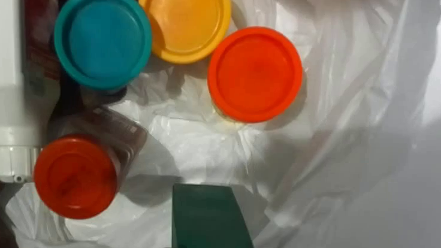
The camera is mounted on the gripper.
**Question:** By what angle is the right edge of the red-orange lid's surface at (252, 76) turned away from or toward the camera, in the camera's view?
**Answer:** Away from the camera by 8°.

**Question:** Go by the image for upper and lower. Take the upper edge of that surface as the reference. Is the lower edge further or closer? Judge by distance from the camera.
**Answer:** Closer.

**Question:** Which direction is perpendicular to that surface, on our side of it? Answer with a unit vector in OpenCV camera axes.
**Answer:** [0.07, -0.08, -0.99]

